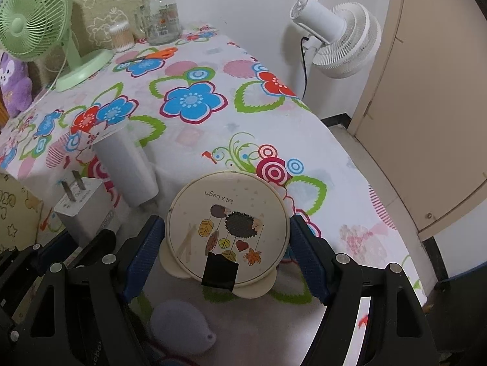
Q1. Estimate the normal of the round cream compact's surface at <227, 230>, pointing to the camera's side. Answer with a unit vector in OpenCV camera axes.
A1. x=0.05, y=-0.45, z=-0.89

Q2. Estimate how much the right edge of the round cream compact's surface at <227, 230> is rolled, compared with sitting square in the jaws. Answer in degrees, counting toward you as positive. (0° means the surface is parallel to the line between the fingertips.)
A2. 2

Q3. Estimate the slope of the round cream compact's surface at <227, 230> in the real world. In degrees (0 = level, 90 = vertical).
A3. 4 deg.

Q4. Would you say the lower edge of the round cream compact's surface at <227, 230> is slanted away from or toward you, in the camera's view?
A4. Toward.

